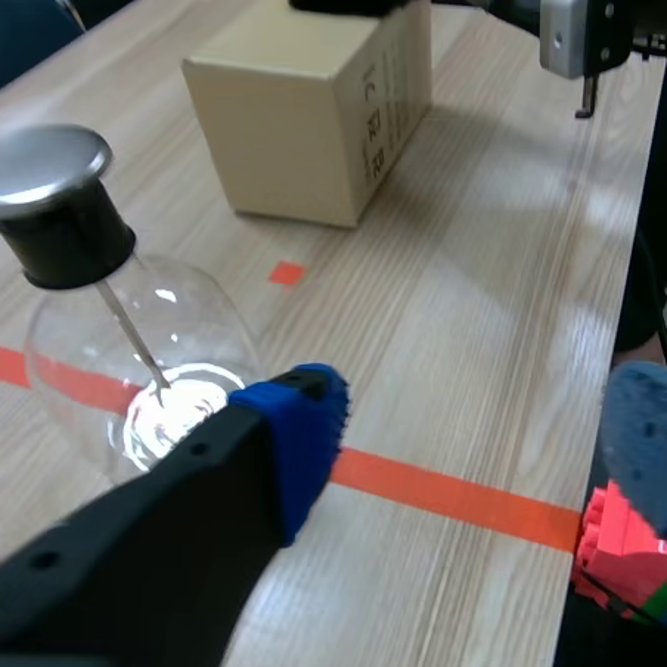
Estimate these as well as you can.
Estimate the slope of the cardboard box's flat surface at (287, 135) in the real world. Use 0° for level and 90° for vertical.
88 degrees
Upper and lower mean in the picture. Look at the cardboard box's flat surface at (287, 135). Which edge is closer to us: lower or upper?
the upper edge
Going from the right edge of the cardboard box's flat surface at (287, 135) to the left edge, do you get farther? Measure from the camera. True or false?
true
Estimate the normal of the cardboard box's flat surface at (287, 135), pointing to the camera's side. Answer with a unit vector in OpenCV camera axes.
x=-0.38, y=0.72, z=-0.58
